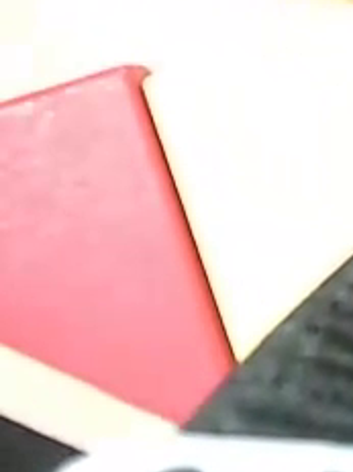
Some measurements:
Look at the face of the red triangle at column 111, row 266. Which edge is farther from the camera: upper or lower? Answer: the lower edge
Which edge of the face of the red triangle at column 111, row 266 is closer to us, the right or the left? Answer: the right edge
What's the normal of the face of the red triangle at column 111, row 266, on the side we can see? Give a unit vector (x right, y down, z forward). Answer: x=-0.37, y=0.13, z=-0.92
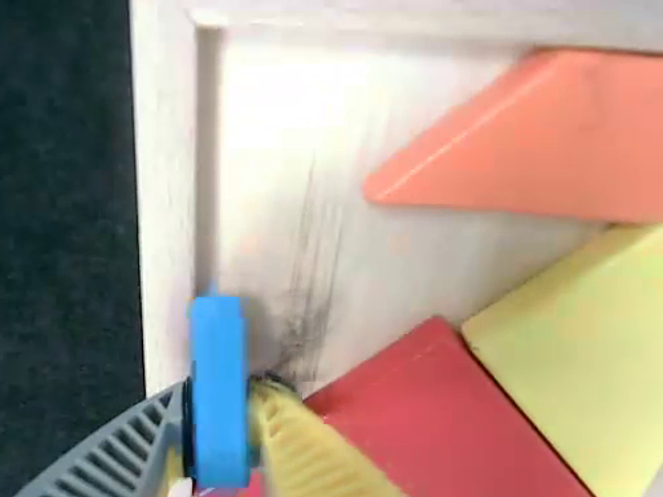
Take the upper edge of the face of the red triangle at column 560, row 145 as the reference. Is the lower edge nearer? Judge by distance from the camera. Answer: nope
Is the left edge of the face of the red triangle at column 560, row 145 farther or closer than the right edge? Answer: closer
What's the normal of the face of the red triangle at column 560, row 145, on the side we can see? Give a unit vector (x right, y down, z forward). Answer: x=0.09, y=0.47, z=-0.88
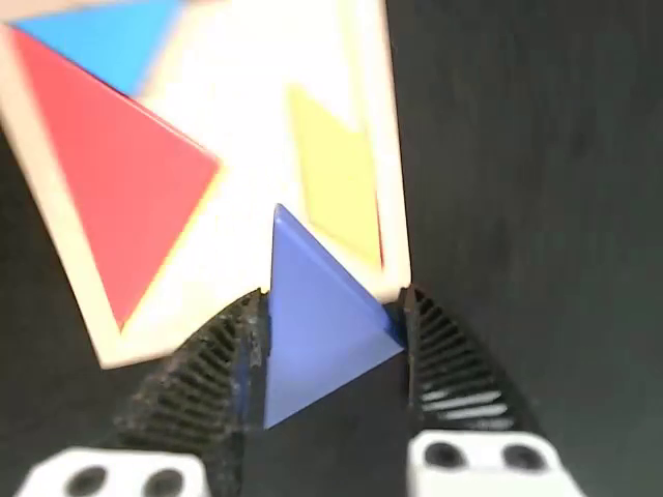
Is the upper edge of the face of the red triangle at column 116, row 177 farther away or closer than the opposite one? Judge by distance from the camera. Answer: closer
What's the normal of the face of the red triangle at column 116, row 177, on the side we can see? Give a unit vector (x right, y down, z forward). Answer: x=0.27, y=0.35, z=-0.90
